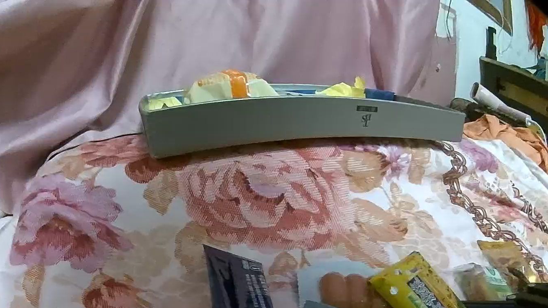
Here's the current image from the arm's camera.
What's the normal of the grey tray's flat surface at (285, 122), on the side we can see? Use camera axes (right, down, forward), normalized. (0.36, 0.41, -0.84)
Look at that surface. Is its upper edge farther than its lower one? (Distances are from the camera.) nope
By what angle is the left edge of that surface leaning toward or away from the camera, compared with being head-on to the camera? 25 deg toward
